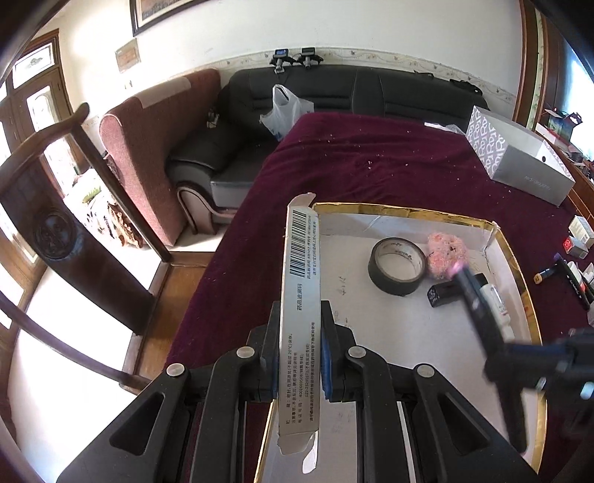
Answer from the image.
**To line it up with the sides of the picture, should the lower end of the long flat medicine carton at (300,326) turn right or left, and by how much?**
turn it 1 deg right

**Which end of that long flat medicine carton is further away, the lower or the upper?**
upper

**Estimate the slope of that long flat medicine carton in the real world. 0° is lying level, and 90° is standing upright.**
5 deg

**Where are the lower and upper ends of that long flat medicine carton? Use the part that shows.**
(298,455) and (301,195)

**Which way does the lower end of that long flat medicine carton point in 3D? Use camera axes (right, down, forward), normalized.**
[-0.02, 0.80, -0.60]

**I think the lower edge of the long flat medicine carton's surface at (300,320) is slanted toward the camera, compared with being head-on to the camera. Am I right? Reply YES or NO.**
YES

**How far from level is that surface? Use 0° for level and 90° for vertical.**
24 deg

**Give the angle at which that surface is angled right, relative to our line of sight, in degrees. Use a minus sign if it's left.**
23

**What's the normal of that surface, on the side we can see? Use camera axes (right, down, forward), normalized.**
[0.37, -0.56, -0.74]

